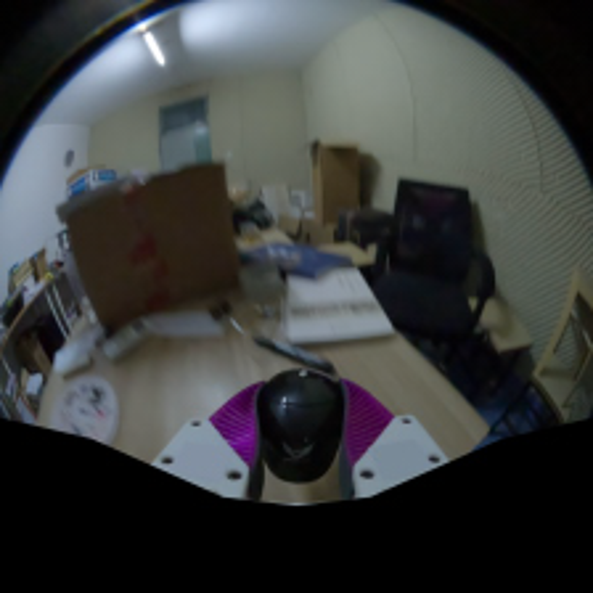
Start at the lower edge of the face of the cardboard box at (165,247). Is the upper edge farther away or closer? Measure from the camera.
Closer.
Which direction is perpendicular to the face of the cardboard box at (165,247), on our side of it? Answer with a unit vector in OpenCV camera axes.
[0.44, 0.44, -0.78]
